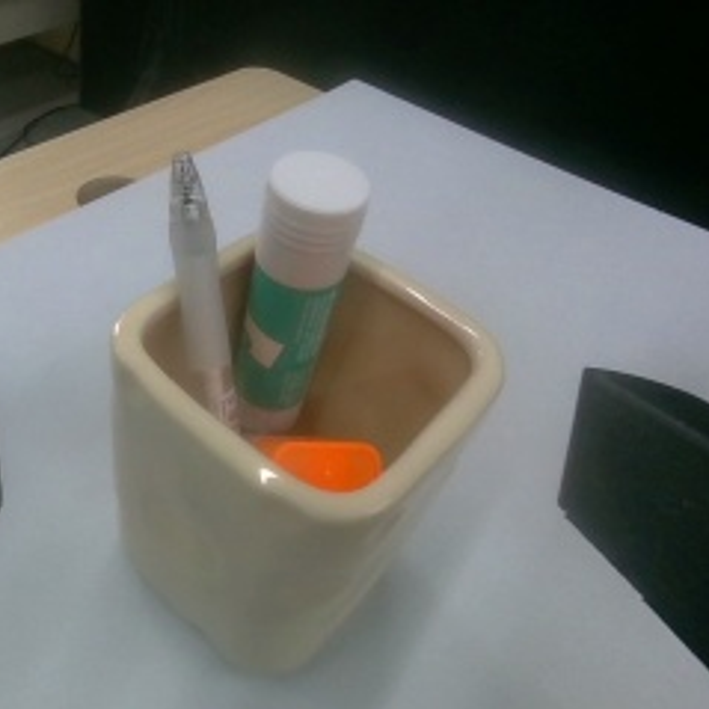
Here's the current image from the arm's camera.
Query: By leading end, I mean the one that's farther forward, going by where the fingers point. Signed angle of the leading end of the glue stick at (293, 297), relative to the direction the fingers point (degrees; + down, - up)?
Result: 58
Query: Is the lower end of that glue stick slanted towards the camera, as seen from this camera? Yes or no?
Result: no
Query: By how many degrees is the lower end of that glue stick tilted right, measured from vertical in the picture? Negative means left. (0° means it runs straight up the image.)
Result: -16
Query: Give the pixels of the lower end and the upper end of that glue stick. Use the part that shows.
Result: (255, 433) and (333, 155)
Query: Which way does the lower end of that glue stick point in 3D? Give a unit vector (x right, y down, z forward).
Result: x=-0.27, y=0.65, z=0.71
